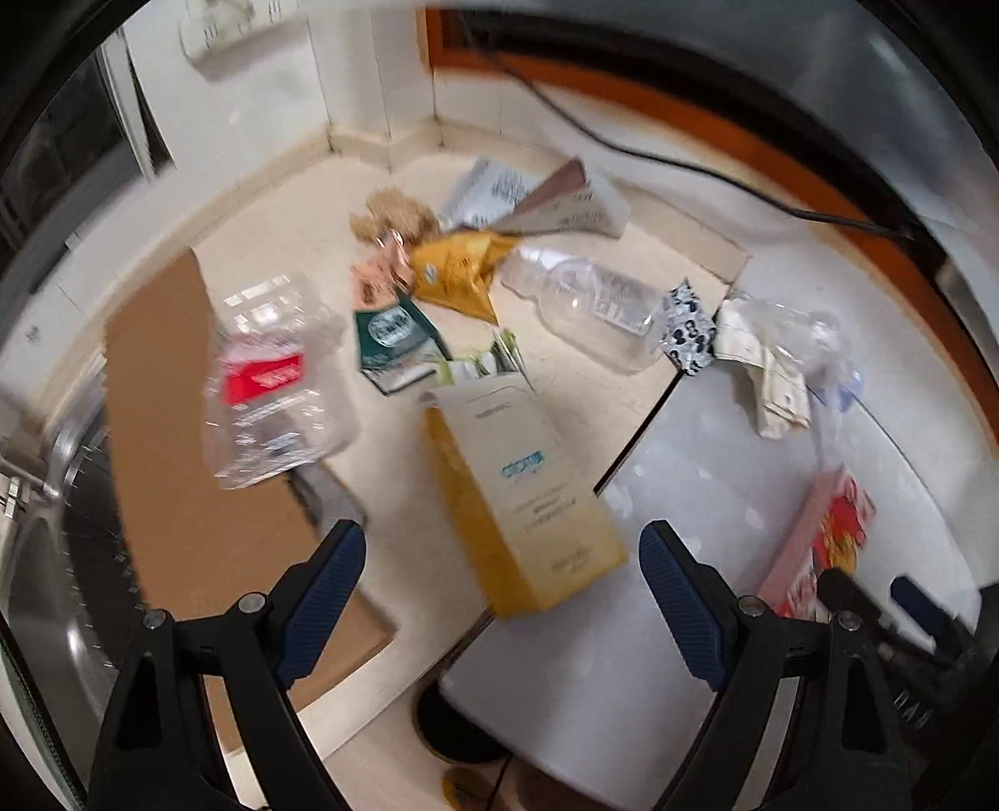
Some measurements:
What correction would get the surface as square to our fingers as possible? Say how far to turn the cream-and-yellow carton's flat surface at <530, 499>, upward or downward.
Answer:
Turn it down by 37 degrees
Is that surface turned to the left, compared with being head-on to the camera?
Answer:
No
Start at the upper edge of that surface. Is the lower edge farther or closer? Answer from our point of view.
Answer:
Closer
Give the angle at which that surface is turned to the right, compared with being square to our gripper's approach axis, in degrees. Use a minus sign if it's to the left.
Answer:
11
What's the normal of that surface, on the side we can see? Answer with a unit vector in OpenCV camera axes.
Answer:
[0.16, -0.41, -0.90]
